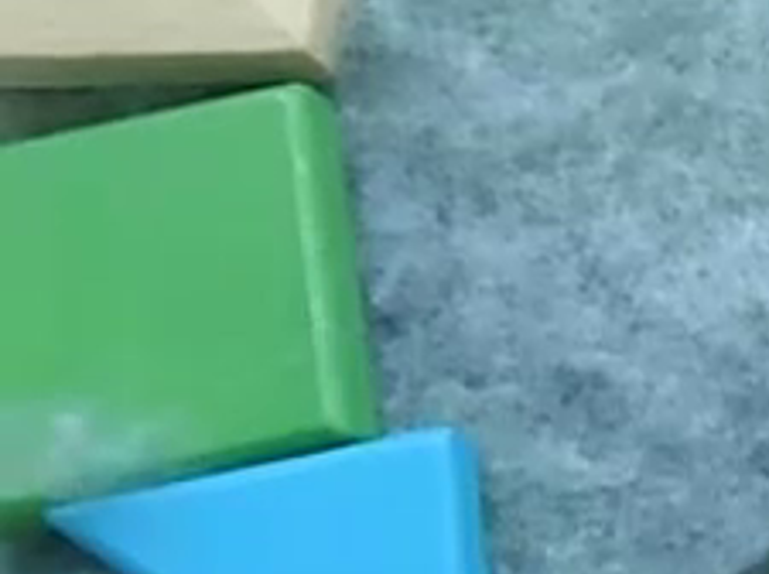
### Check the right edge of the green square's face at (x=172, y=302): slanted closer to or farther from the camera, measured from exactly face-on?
closer to the camera

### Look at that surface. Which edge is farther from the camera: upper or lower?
the upper edge

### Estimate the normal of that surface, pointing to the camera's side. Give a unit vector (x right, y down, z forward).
x=-0.37, y=-0.23, z=-0.90

